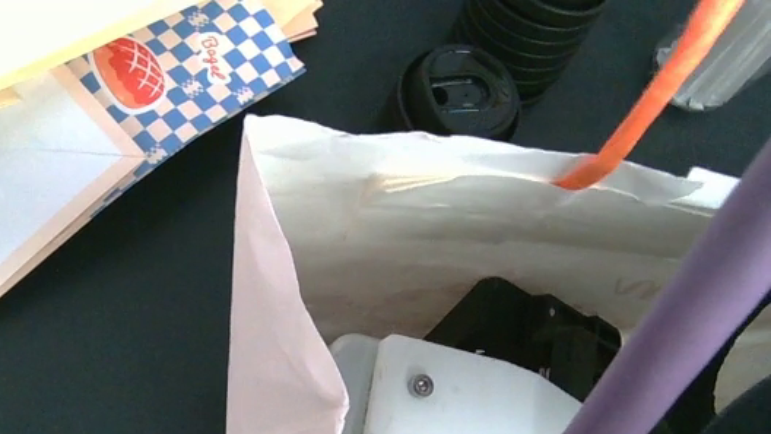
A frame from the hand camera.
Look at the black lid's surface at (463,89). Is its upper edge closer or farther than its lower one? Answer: Farther
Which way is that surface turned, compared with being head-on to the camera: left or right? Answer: Right
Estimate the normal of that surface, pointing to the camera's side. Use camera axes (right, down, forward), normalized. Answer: x=0.27, y=-0.39, z=-0.88
